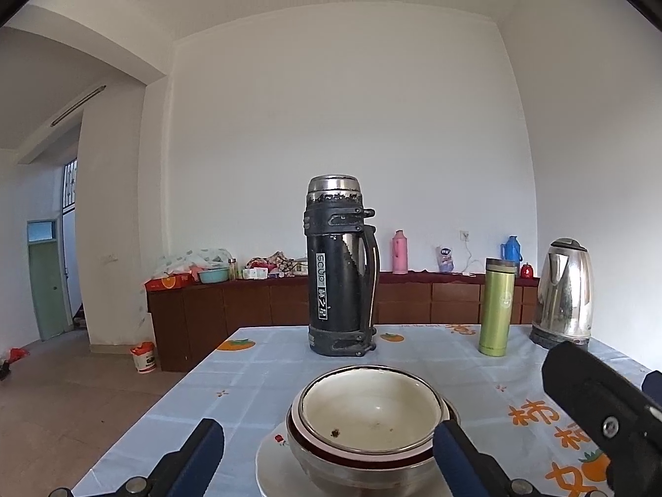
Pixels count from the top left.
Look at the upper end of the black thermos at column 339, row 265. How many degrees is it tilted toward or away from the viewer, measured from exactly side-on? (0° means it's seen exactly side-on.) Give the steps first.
Ends: upper column 330, row 174; lower column 346, row 357
Axis, lower to upper (right, down, forward): [-0.09, -1.00, 0.00]
Result: toward by 3 degrees
